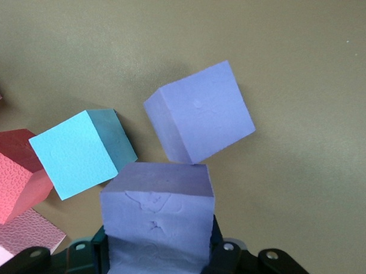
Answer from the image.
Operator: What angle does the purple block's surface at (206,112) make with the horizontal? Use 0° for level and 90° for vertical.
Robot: 19 deg
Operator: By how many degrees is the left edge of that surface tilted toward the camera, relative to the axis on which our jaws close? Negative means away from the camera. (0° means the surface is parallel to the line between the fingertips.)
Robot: 13
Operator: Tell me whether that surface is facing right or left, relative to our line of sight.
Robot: right
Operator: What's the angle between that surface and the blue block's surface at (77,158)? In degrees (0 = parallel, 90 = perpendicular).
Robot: 19 deg
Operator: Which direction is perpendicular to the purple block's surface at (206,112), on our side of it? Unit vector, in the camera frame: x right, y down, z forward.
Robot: (0.25, -0.01, -0.97)
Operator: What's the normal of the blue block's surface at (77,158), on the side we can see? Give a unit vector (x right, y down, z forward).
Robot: (-0.05, 0.12, -0.99)
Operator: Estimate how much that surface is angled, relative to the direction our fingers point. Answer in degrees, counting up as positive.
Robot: -4
